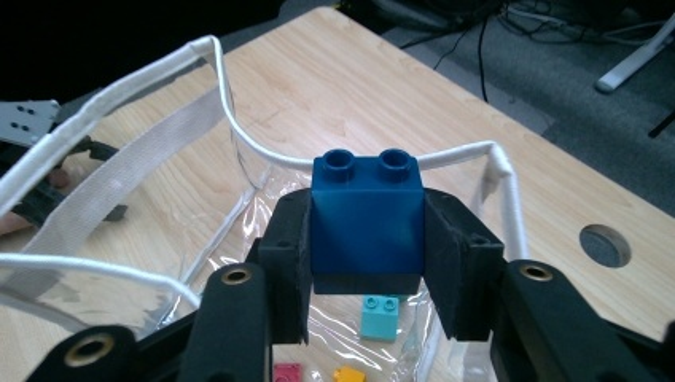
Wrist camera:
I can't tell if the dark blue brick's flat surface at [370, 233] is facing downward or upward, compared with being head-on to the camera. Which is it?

Down.

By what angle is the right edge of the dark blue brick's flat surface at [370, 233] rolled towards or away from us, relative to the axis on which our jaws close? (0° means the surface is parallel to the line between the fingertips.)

2° towards.

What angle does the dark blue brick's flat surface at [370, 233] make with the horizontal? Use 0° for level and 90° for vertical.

39°.

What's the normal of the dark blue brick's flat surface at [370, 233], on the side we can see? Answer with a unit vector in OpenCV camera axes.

[-0.03, 0.11, -0.99]

